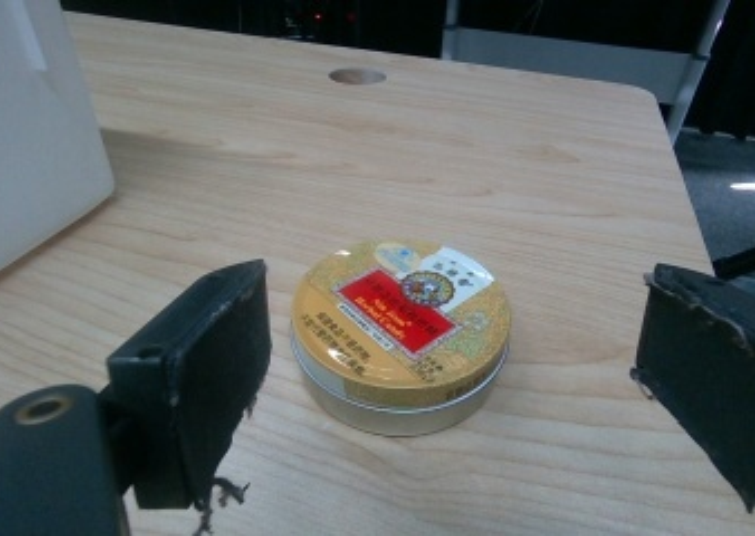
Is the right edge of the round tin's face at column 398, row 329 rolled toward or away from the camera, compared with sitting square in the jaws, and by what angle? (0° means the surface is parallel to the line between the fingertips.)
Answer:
Away by 3 deg.
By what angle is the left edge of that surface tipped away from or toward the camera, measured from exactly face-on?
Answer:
Toward by 4 deg.
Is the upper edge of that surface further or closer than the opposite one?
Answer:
Further.
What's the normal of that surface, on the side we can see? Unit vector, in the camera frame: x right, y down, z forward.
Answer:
(0.02, -0.78, -0.63)
